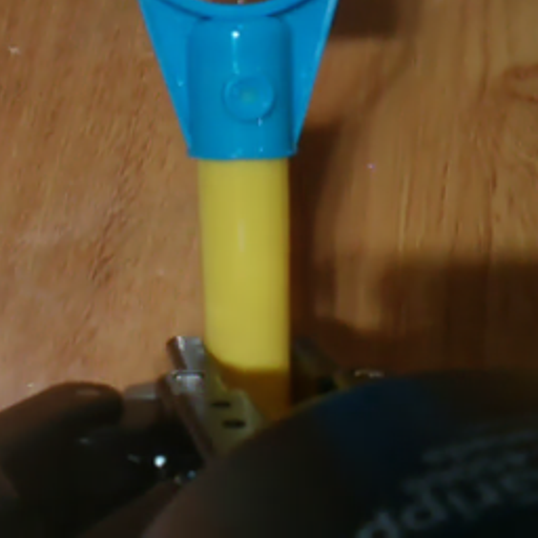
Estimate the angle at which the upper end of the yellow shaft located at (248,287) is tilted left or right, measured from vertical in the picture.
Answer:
4 degrees left
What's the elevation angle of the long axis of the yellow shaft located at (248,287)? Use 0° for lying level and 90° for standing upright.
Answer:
23 degrees
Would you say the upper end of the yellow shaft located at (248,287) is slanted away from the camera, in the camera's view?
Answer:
no
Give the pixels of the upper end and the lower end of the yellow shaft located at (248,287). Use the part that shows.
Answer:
(240,160) and (257,419)
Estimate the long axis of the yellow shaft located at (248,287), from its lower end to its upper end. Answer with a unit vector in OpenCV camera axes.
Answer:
(-0.05, -0.97, -0.25)
